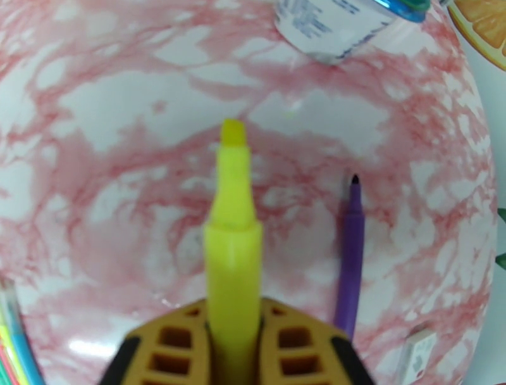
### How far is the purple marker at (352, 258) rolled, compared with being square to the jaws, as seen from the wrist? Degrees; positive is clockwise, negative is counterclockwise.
5

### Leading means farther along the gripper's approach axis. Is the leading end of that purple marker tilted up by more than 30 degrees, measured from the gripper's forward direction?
Yes

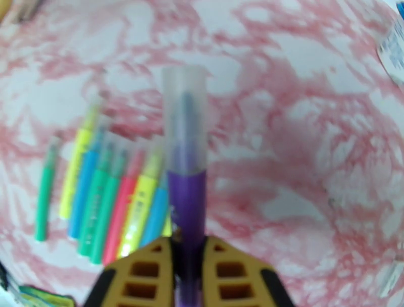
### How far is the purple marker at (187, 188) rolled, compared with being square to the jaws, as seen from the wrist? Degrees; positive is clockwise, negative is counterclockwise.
0

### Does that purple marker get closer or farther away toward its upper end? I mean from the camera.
Closer

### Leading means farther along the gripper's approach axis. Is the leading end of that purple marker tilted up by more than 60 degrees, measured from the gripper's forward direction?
Yes

